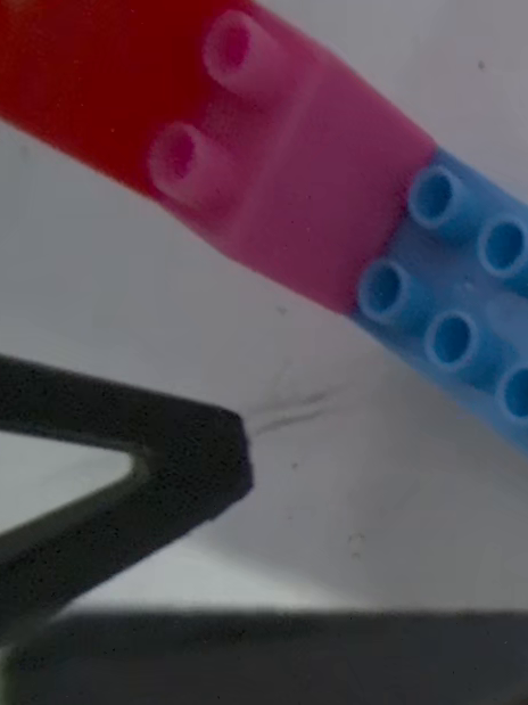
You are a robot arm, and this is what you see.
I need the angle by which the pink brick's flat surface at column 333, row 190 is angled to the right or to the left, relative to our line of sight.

right by 30 degrees

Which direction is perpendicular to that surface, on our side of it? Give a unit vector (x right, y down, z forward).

x=0.44, y=0.37, z=-0.82

